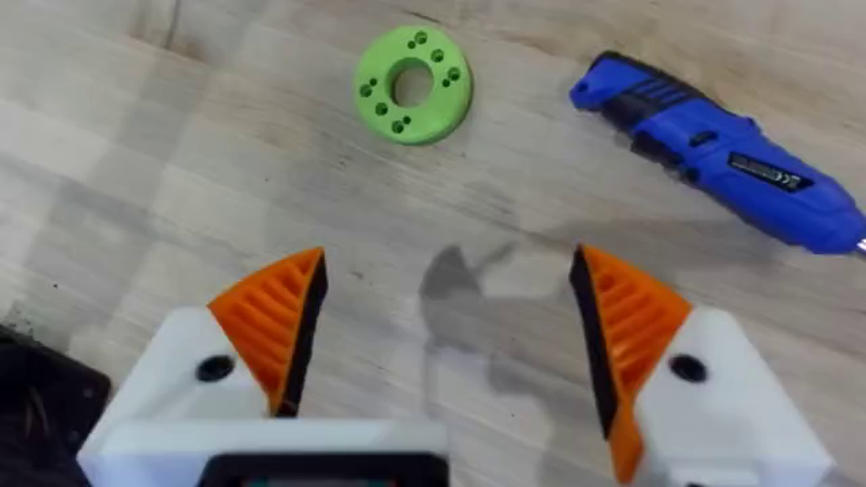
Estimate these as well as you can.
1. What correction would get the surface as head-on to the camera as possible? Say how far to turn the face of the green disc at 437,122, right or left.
Turn it right by 11 degrees.
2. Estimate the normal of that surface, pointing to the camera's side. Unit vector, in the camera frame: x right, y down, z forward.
x=-0.19, y=0.00, z=-0.98
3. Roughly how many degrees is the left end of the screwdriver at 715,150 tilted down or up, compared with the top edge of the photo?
Up by 34 degrees.
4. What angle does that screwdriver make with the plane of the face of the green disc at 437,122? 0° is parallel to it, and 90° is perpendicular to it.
8 degrees.
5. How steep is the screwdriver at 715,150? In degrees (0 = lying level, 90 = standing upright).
8 degrees.
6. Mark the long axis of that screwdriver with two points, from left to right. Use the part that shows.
589,65 and 865,253
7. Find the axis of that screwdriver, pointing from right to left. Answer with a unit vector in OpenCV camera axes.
x=-0.71, y=-0.64, z=0.28
